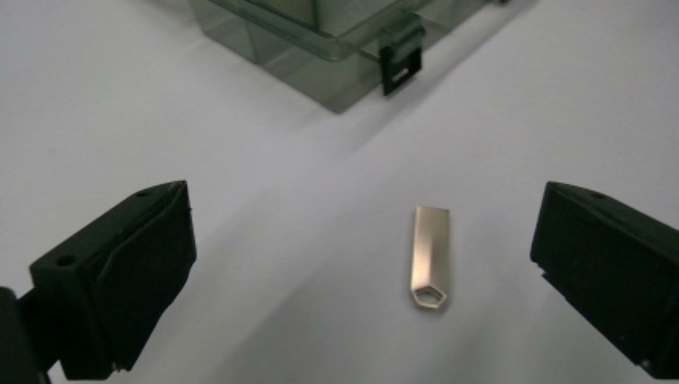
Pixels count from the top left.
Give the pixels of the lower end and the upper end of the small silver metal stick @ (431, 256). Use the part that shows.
(427, 308) and (434, 206)
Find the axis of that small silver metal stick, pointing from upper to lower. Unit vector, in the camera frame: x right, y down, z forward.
x=-0.21, y=0.77, z=-0.60
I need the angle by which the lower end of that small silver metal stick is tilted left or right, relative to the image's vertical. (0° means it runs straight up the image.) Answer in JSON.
{"direction": "left", "degrees": 4}
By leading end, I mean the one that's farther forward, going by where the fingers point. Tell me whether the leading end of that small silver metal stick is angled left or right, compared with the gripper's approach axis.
right
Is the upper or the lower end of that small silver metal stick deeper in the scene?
upper
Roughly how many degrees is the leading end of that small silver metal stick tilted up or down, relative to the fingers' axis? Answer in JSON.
{"direction": "up", "degrees": 33}
